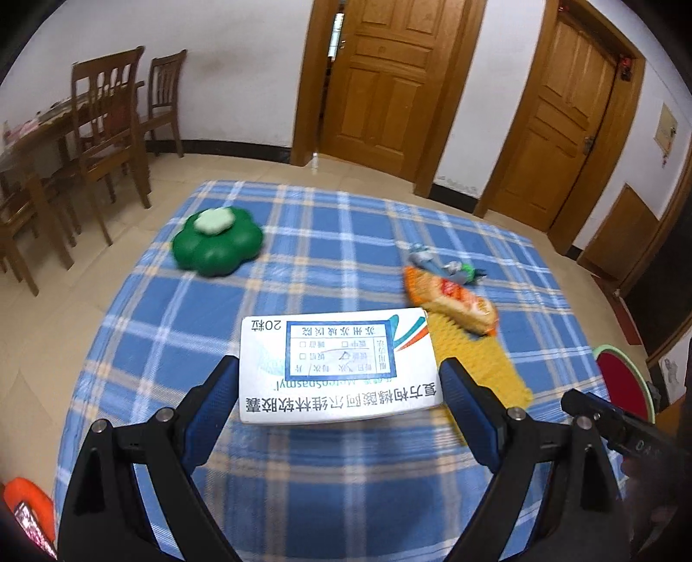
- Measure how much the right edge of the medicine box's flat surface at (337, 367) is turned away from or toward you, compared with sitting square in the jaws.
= away from me by 4°
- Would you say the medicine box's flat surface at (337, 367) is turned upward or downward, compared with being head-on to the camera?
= upward
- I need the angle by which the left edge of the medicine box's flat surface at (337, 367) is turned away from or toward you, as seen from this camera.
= toward me by 4°
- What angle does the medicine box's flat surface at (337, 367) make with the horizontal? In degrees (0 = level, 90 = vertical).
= 12°
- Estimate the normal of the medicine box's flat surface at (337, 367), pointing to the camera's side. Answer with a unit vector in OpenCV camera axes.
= x=0.10, y=-0.53, z=-0.84
